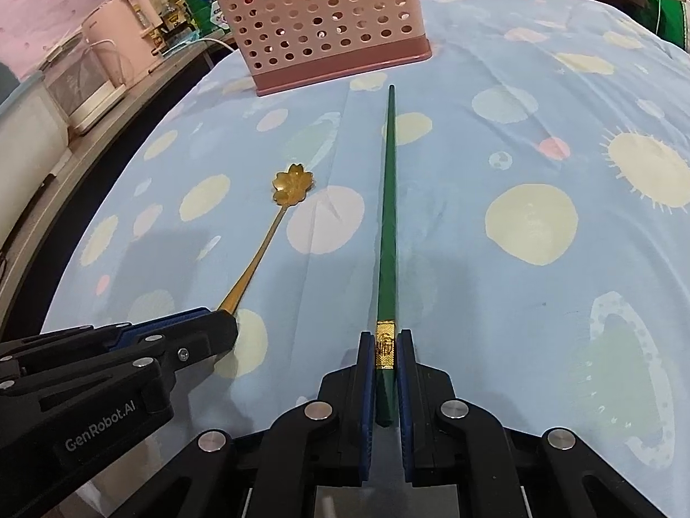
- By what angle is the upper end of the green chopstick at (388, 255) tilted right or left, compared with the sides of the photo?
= 1 deg right.
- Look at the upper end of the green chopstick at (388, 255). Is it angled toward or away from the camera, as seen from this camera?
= Away.
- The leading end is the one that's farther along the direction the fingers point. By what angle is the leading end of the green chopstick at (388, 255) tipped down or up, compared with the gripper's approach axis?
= 38 deg up.
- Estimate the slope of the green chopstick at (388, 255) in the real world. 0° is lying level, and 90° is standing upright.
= 2 deg.
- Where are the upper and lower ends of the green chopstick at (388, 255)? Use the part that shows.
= (391, 85) and (384, 426)
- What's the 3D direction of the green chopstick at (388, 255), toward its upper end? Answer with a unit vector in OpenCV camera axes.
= (0.09, -0.80, 0.59)
